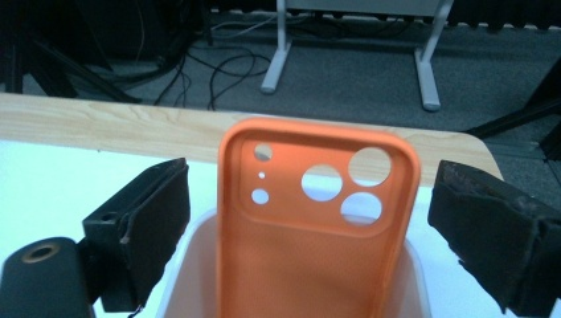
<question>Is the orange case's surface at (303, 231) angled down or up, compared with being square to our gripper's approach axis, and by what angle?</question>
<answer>3 deg up</answer>
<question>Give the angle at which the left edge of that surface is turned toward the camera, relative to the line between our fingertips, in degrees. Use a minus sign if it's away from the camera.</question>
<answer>-8</answer>
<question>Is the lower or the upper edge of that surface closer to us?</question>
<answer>the upper edge</answer>
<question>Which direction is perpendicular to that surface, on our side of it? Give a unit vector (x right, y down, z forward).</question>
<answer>x=-0.13, y=0.26, z=-0.96</answer>
